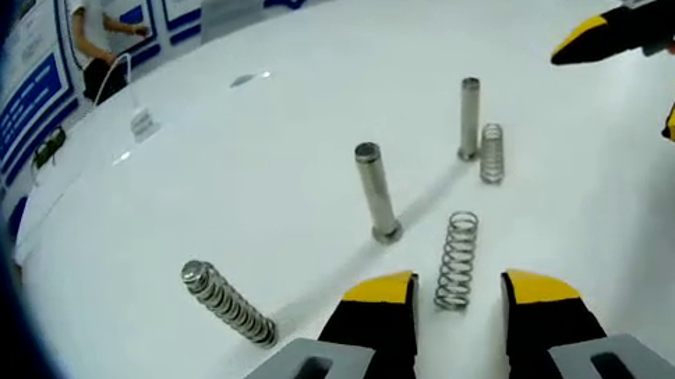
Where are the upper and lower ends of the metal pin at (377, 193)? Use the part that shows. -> (365, 142) and (391, 242)
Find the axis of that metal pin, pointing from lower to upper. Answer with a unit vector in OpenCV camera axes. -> [-0.25, -0.71, -0.66]
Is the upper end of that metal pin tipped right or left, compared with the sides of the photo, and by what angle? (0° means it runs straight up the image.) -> 14° left.
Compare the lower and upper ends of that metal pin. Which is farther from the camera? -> The lower end.
